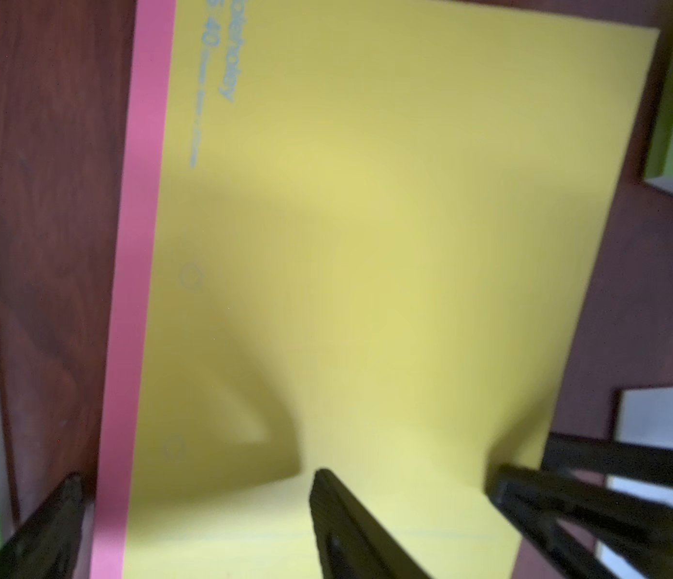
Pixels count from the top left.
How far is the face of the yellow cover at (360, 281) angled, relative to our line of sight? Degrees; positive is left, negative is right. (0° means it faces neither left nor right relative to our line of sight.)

-32

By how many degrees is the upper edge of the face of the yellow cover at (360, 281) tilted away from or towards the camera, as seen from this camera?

Towards the camera by 9 degrees

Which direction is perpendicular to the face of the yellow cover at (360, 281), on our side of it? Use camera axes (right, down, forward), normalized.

[0.47, 0.15, -0.87]

